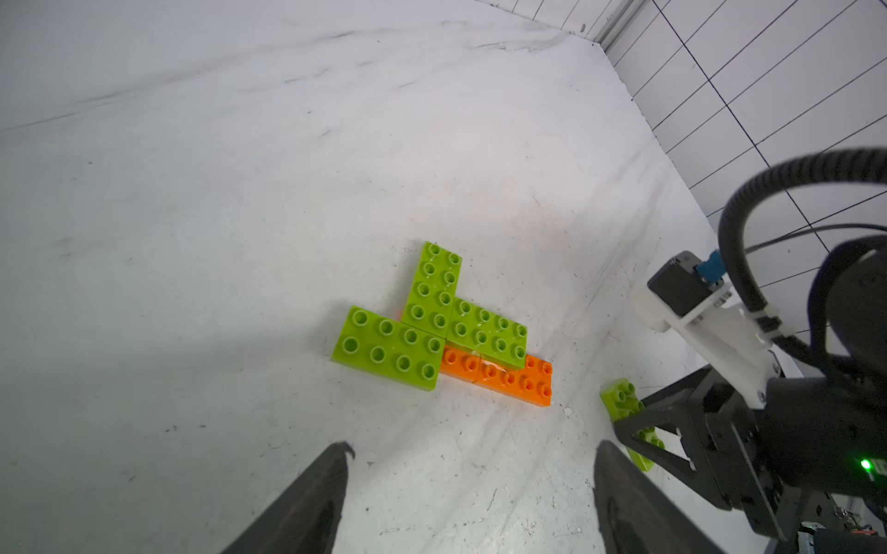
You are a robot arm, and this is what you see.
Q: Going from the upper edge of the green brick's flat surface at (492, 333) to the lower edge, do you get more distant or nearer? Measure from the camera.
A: Nearer.
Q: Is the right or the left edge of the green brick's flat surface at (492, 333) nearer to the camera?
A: Left.
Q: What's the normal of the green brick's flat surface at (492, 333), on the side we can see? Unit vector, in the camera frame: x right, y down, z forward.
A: (0.41, -0.38, -0.83)
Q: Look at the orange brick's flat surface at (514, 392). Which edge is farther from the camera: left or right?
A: Right.
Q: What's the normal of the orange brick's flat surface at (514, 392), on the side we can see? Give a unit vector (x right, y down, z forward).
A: (0.37, -0.35, -0.86)
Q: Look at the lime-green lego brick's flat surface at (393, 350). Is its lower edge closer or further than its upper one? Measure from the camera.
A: Closer.
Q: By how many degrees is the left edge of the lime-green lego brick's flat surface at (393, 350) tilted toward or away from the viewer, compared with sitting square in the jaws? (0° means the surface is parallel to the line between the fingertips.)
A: 26 deg toward.
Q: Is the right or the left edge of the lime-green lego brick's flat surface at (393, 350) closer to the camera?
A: Left.
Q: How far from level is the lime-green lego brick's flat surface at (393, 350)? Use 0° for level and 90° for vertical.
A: 1 deg.
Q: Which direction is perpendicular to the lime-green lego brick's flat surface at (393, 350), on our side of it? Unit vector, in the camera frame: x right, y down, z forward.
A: (0.40, -0.41, -0.82)
